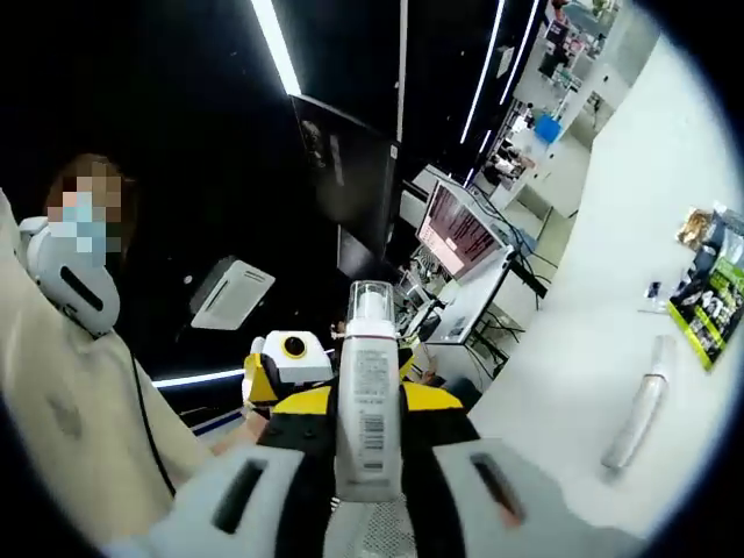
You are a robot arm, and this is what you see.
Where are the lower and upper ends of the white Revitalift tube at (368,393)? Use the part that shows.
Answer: (367,501) and (370,282)
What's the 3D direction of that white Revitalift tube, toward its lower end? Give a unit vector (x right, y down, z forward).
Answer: x=0.00, y=0.75, z=-0.66
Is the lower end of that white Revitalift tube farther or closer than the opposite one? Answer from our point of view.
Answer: Closer.
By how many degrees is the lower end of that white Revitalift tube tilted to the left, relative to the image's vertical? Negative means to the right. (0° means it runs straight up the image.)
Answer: 1
